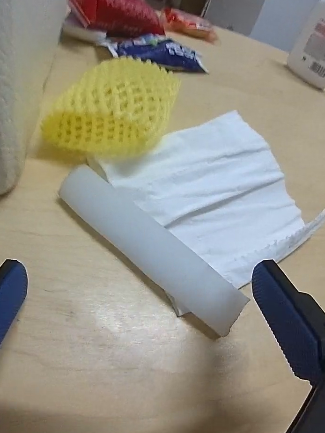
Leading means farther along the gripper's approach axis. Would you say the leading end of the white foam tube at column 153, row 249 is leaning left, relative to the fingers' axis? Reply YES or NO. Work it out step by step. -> Ends: left column 70, row 174; right column 238, row 321
Axis, right to left (right, down, forward): [-0.75, -0.64, 0.15]
Fingers: [-0.09, -0.38, 0.92]
Result: YES
